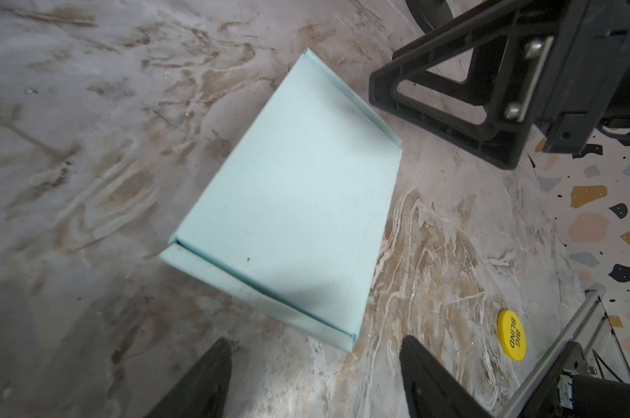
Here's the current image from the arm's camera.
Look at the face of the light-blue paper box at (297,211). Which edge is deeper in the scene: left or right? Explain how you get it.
Normal (right, down, forward): (0.49, -0.31, -0.81)
Result: right
